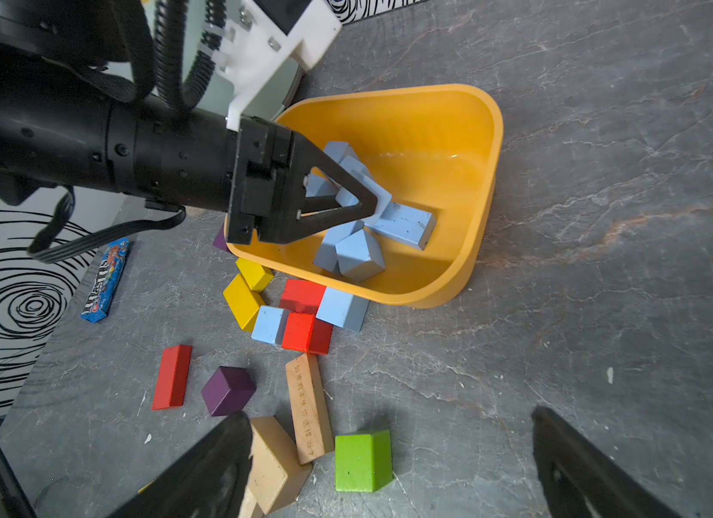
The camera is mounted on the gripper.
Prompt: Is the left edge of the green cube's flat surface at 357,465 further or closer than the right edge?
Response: Further.

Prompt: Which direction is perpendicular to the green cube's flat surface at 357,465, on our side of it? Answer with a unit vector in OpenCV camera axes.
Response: [-0.49, -0.35, -0.80]

